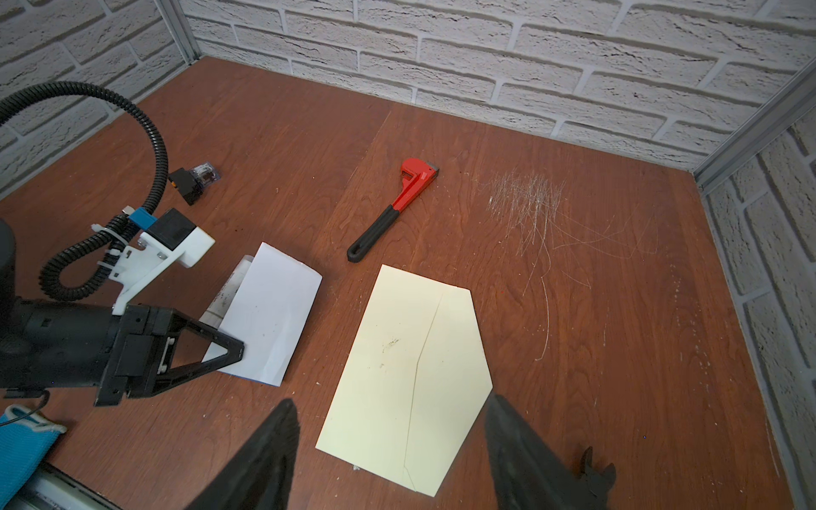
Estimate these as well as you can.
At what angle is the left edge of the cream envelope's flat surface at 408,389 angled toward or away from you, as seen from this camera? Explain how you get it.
Normal (right, down, forward): x=0.06, y=-0.54, z=-0.84
Result: Toward by 4°.
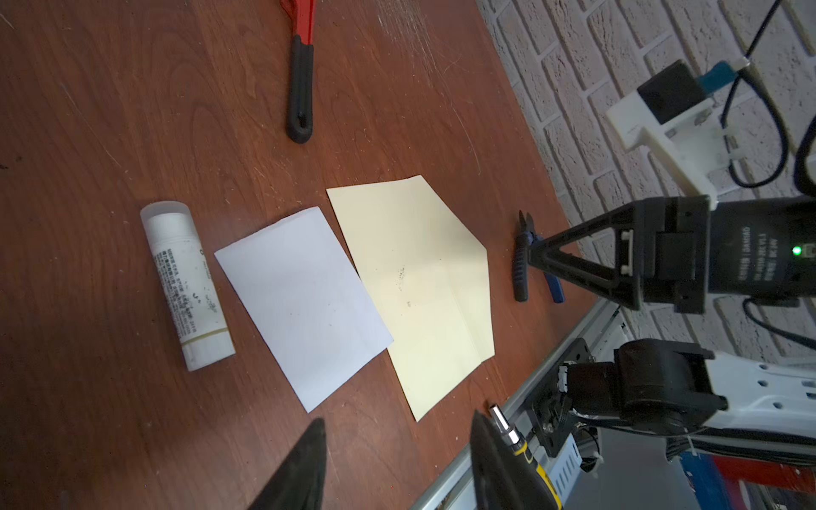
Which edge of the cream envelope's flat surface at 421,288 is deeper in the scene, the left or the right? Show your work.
Normal (right, down, forward): x=0.59, y=-0.31, z=-0.75
Result: Right.
